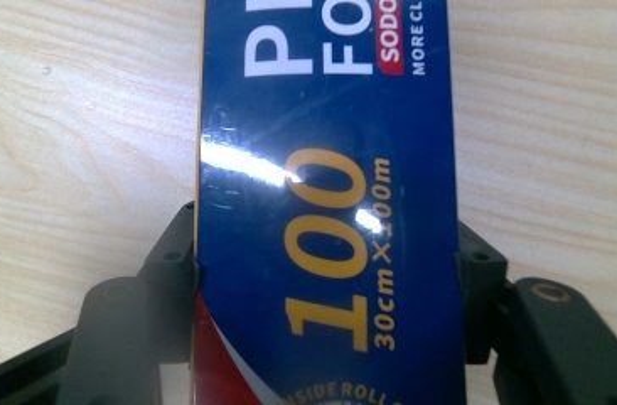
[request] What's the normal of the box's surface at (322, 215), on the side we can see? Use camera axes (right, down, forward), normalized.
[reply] (-0.01, -0.18, -0.98)
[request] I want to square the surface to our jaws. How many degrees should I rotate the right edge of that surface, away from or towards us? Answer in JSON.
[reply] {"turn": "away", "degrees": 6}
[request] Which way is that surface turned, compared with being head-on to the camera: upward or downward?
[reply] up
